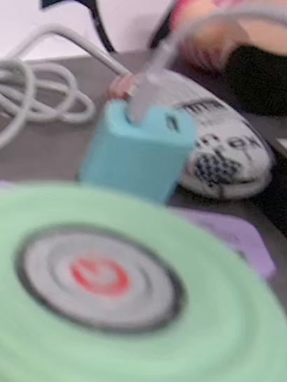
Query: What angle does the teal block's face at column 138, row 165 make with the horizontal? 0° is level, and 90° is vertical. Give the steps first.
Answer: Normal (right, down, forward): (0.17, 0.48, -0.86)
Up: (0.35, -0.85, -0.39)
Result: 89°
